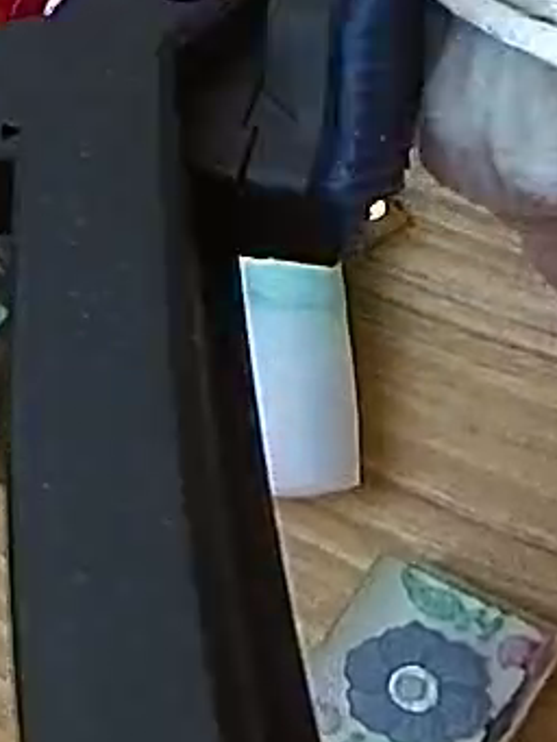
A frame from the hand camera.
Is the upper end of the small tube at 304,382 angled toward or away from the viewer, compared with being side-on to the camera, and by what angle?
4 degrees away from the viewer

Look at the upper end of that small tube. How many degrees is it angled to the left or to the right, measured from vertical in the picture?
6 degrees to the left

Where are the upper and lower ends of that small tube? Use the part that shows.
292,261 and 319,502

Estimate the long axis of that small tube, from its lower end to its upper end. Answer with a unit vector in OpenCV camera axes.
x=-0.05, y=-1.00, z=0.08

